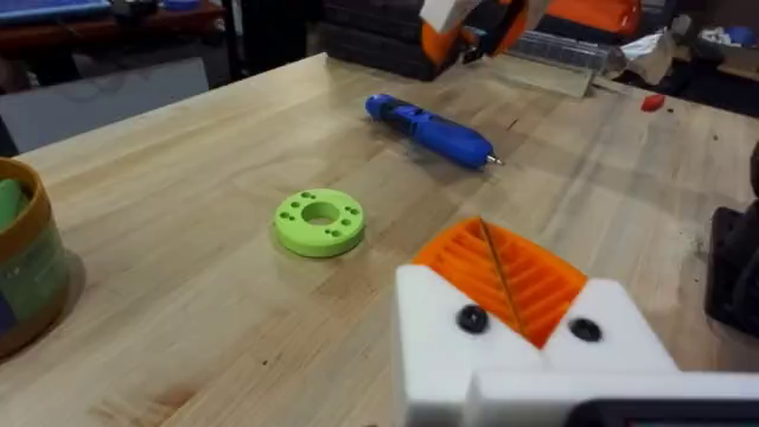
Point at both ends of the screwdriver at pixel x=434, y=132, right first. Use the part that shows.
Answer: x=501, y=165 and x=367, y=99
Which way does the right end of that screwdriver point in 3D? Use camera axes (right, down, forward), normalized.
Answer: [0.69, 0.47, -0.55]
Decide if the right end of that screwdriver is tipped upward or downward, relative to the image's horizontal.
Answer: down
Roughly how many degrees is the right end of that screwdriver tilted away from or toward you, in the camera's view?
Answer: 33° toward
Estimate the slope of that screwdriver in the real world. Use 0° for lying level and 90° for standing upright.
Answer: 1°
